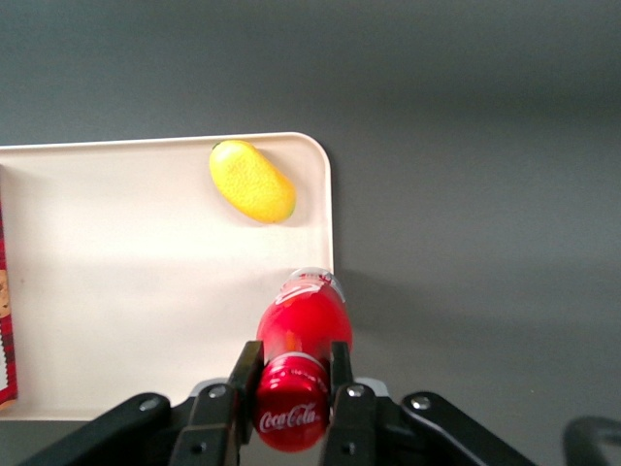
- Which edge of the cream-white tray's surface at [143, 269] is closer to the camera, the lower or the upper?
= Upper.
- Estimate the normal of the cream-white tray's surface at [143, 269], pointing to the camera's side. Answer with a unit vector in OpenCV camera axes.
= [-0.07, 0.07, -1.00]
